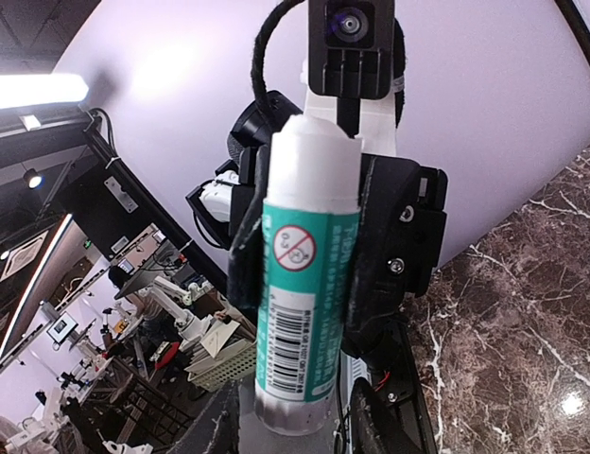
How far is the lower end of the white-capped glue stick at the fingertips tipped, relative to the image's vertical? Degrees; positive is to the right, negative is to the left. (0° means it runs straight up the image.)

-5

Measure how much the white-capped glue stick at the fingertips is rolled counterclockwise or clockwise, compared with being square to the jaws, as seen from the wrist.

4° CW

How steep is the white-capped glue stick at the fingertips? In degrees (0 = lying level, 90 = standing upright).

46°

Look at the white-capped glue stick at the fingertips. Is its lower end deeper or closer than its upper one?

Deeper

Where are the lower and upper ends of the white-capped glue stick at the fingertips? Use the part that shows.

<291, 435> and <318, 116>

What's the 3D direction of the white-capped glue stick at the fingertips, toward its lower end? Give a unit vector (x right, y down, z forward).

x=-0.07, y=0.97, z=0.22

